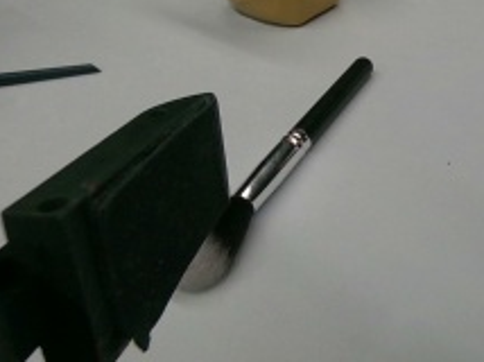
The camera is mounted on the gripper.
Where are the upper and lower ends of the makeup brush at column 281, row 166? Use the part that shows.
column 365, row 59 and column 183, row 289
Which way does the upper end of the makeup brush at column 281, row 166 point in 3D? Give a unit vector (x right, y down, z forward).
(0.52, -0.64, 0.56)
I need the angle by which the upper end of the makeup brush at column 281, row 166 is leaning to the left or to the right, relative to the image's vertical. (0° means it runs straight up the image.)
To the right by 38 deg.
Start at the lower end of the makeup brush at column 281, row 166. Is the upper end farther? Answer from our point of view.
Yep.
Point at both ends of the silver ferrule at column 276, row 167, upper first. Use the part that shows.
column 305, row 132 and column 245, row 202
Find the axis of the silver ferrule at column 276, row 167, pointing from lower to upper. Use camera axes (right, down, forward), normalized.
(0.55, -0.64, 0.53)
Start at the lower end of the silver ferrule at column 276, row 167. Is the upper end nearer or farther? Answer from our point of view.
Farther.
